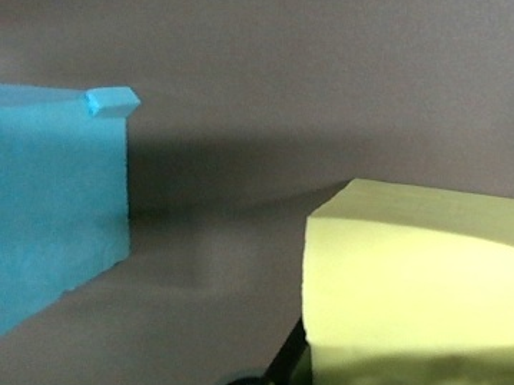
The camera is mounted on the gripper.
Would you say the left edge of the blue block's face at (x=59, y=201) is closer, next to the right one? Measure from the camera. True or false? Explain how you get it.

Normal (right, down, forward): [0.94, 0.08, -0.32]
Result: true

